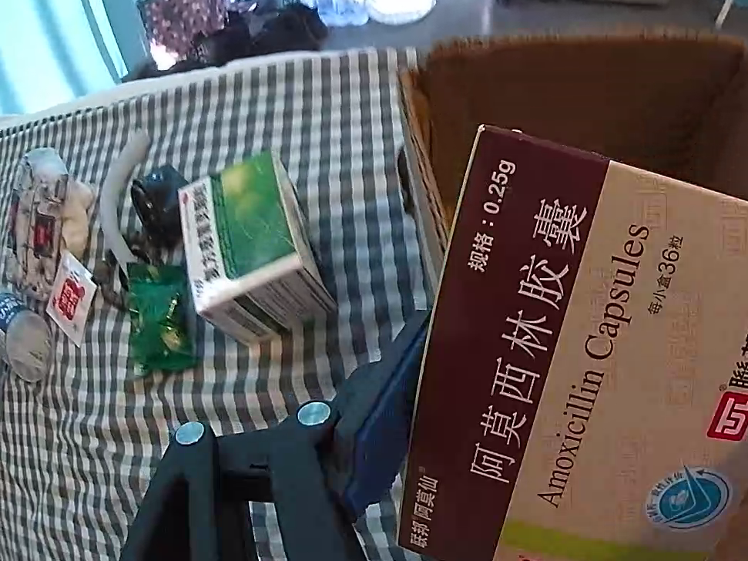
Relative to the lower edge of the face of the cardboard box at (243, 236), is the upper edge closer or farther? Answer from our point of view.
Farther
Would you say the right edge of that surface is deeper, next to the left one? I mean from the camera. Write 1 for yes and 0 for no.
0
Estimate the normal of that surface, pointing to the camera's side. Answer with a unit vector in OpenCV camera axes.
x=-0.21, y=-0.33, z=-0.92
